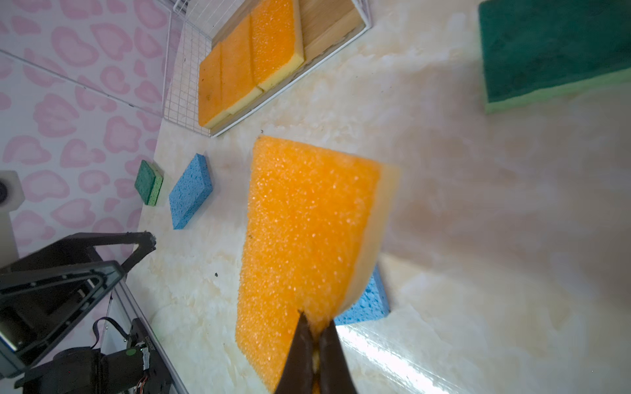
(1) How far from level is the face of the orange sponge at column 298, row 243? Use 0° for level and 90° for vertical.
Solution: 10°
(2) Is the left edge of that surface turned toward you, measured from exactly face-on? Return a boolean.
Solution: false
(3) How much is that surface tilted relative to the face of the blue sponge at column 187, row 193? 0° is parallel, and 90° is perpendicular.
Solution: 10°
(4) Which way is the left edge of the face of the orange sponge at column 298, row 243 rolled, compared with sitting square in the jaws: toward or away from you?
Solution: away
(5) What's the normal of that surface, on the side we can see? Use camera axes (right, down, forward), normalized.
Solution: x=-0.70, y=-0.04, z=-0.71
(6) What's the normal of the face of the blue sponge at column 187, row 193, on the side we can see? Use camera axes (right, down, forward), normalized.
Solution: x=-0.58, y=-0.14, z=-0.80
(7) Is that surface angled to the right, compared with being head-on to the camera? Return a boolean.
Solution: false
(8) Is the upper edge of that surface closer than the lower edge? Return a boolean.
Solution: false
